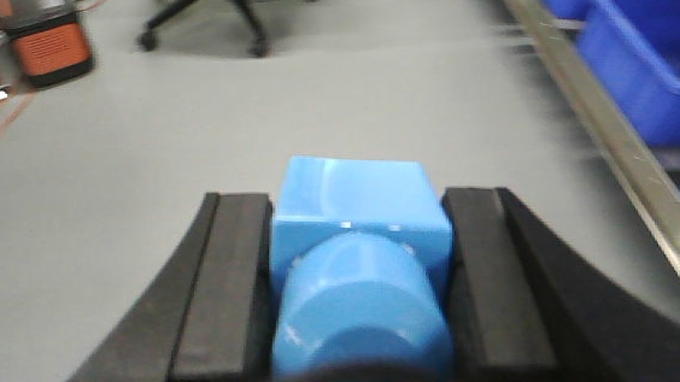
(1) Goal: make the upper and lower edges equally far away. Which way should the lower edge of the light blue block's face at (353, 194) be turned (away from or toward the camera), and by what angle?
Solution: turn it 56 degrees away from the camera
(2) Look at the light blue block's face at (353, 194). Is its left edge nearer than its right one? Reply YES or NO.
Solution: YES
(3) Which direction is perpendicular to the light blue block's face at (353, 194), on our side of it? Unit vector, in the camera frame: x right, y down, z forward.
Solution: [0.10, -0.82, -0.56]
